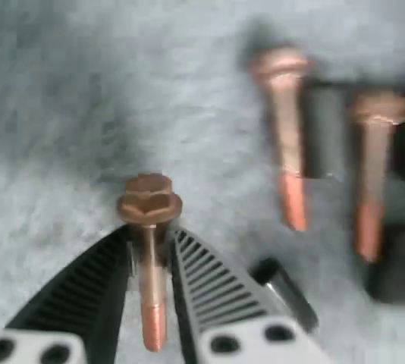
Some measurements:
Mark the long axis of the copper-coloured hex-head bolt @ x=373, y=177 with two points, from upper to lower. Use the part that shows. x=380, y=91 and x=366, y=261
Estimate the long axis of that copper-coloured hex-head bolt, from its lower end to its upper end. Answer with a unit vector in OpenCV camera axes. [-0.10, -0.93, -0.36]
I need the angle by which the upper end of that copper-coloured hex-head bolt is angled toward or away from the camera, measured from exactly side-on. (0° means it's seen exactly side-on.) Toward by 22°
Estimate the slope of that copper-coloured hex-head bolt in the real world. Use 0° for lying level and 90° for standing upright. 1°
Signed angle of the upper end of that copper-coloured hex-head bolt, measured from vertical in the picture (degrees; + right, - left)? 5
